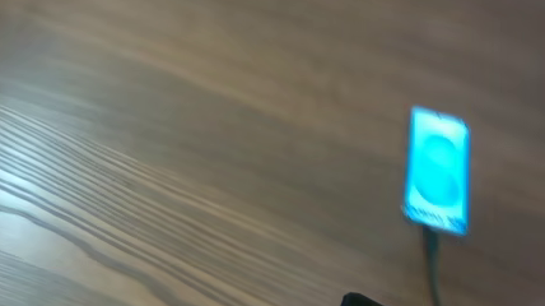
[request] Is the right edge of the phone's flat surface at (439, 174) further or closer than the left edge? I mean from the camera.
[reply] further
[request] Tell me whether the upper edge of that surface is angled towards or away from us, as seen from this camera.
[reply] away
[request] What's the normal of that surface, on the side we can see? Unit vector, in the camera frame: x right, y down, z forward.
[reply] [0.33, -0.36, -0.87]
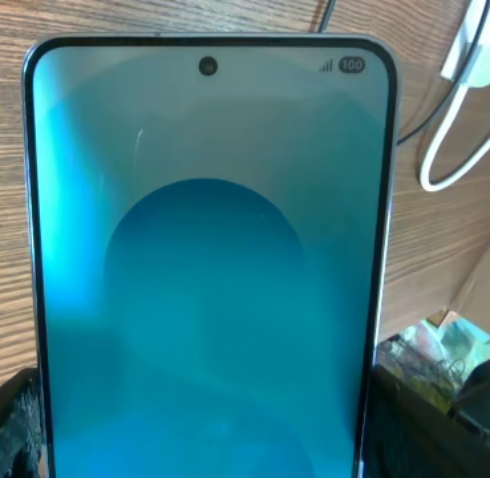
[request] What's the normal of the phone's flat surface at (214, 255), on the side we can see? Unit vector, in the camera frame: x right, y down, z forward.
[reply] [0.09, 0.21, -0.97]
